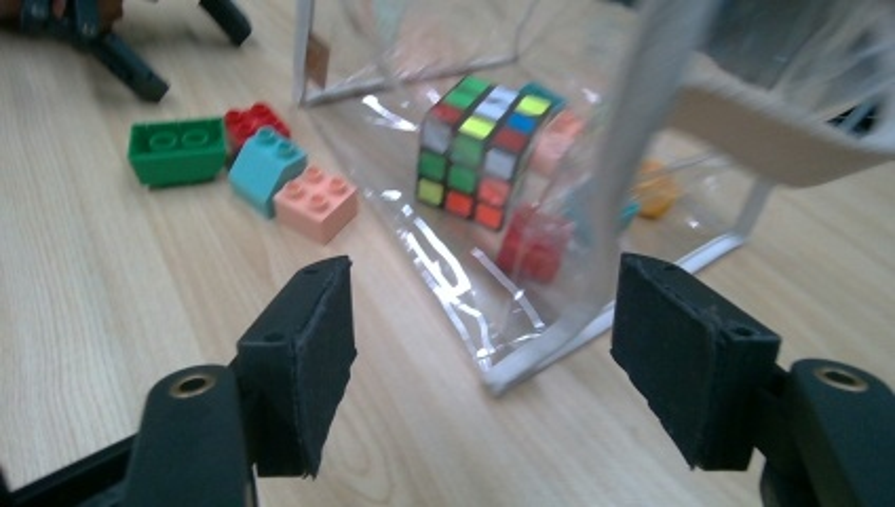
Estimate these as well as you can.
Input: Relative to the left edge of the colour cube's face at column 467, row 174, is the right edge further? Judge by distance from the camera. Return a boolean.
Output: false
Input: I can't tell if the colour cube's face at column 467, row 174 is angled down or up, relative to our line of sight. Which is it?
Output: down
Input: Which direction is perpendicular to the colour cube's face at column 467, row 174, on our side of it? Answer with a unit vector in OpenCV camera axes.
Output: x=-0.40, y=0.65, z=-0.64
